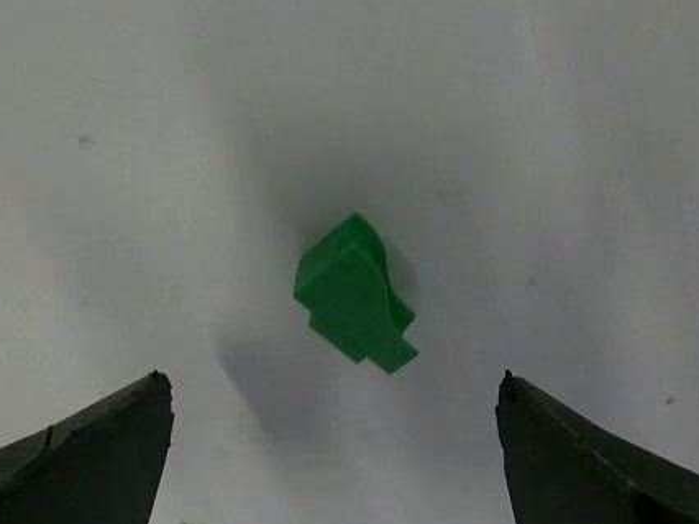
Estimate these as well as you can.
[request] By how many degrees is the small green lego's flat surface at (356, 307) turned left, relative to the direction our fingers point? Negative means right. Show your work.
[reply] Normal (right, down, forward): x=-0.05, y=0.51, z=-0.86
Fingers: x=0.01, y=-0.72, z=0.69
Result: 2
